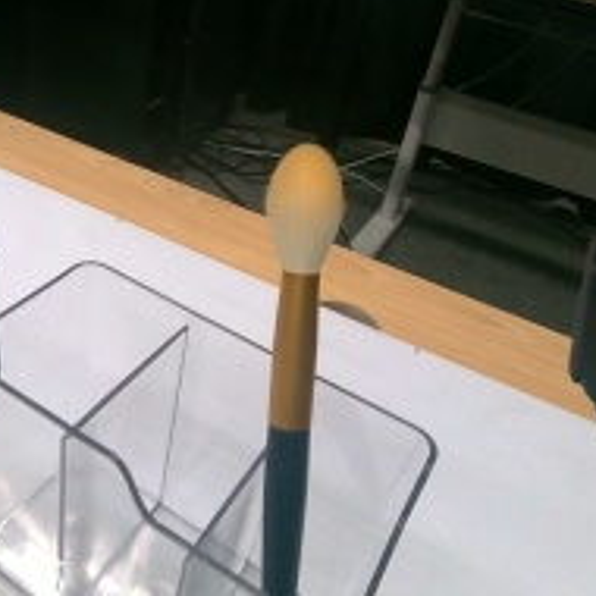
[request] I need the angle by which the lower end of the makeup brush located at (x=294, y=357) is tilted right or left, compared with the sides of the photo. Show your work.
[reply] Ends: lower (x=278, y=595); upper (x=309, y=145)
Result: 4 deg left
